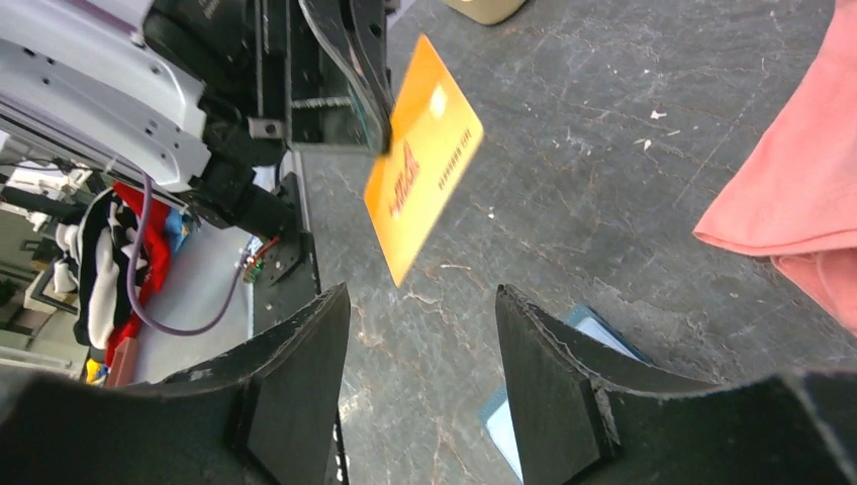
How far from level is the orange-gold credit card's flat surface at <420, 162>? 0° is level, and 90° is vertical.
31°.
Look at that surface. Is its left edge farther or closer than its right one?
Farther.
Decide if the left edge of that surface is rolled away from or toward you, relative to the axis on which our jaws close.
Away from me.
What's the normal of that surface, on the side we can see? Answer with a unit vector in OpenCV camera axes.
[-0.85, 0.03, -0.52]
